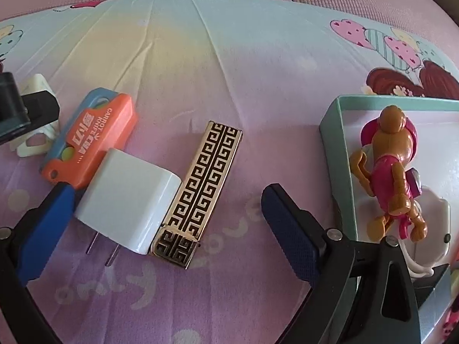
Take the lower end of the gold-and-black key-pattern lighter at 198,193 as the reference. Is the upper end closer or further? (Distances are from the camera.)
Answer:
Further.
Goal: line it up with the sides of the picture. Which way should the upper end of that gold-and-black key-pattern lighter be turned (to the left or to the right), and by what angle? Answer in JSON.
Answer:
{"turn": "left", "degrees": 23}
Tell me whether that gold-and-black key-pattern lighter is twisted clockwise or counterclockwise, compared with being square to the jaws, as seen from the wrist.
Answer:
CW.
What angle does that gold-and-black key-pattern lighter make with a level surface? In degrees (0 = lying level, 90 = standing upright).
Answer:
0°.
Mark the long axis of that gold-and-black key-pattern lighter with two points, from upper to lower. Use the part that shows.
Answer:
226,124 and 167,261
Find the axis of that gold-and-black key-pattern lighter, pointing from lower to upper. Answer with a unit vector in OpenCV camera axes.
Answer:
x=0.31, y=-0.87, z=0.38
